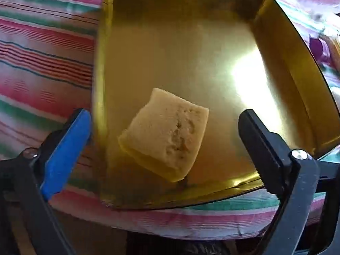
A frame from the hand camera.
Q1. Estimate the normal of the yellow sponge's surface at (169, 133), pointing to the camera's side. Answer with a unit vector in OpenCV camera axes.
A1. [0.29, -0.38, -0.88]

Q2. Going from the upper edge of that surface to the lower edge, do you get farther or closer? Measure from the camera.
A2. closer

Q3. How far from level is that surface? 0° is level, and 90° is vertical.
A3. 7 degrees

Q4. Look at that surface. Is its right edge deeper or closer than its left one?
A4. deeper

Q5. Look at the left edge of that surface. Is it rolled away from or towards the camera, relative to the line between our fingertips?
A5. towards the camera

